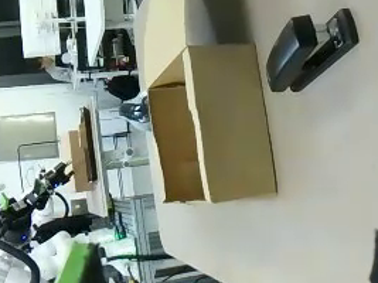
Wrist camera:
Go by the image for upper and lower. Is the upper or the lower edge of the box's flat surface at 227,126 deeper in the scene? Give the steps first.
Normal (right, down, forward): (0.26, -0.10, -0.96)
Result: Upper
